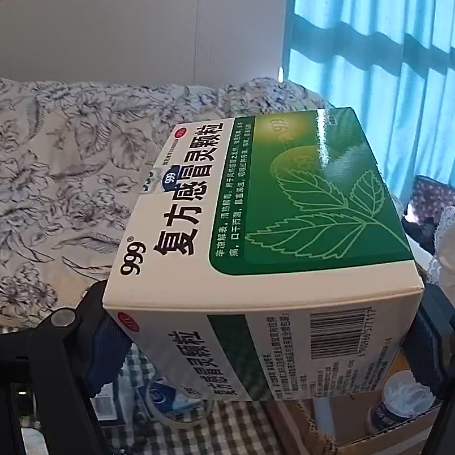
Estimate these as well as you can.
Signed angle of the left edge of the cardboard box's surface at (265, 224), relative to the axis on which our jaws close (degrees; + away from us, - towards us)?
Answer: 8
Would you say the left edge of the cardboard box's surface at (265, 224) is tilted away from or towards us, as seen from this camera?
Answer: Away from us.
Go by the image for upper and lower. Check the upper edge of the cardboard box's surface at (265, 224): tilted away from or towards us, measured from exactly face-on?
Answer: Away from us.
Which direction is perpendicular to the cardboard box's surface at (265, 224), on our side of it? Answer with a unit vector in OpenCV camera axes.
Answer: [-0.19, -0.66, -0.73]
